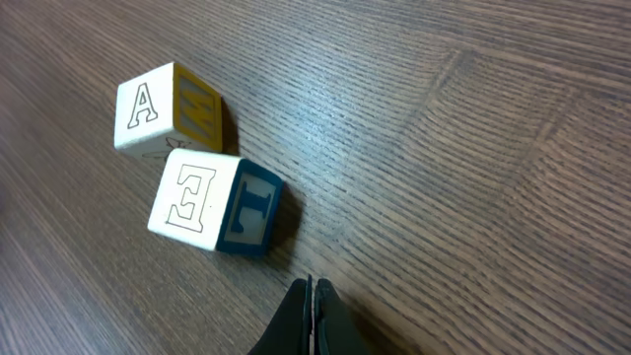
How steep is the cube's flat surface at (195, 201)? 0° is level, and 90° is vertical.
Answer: 1 degree
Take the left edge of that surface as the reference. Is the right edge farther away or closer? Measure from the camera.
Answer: closer
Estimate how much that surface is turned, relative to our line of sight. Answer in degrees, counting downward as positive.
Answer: -12
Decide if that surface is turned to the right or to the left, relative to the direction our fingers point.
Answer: to the left
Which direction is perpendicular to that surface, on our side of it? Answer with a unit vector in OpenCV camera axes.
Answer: x=-0.36, y=-0.22, z=-0.91
